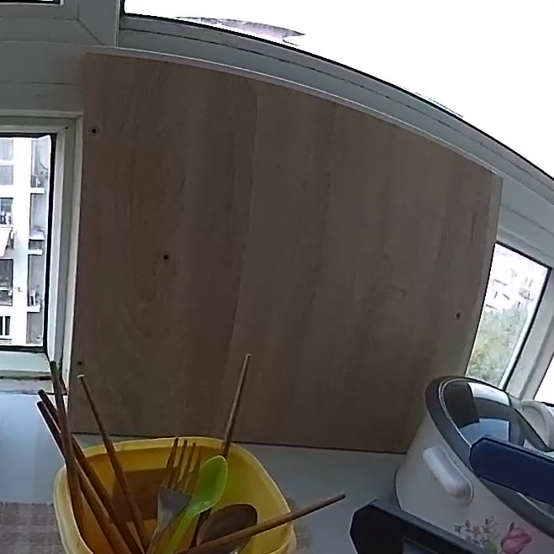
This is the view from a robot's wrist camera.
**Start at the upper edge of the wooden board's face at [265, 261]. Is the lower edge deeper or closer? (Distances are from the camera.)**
deeper

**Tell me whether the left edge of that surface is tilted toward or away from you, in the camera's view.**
toward

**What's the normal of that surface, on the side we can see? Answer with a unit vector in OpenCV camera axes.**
x=0.40, y=0.20, z=-0.89

